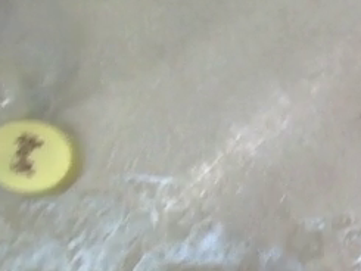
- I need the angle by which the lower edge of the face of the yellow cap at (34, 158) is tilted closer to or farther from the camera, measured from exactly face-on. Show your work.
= Normal (right, down, forward): (-0.09, -0.12, -0.99)
Result: closer to the camera by 5°
